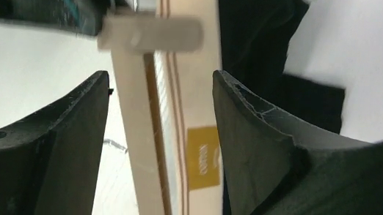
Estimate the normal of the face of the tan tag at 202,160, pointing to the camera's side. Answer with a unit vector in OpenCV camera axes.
x=0.27, y=0.57, z=-0.77
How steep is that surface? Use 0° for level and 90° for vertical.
43 deg.
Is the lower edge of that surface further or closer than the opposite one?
Further.
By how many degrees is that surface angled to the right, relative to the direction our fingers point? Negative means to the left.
13
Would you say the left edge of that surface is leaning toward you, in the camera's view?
Yes.
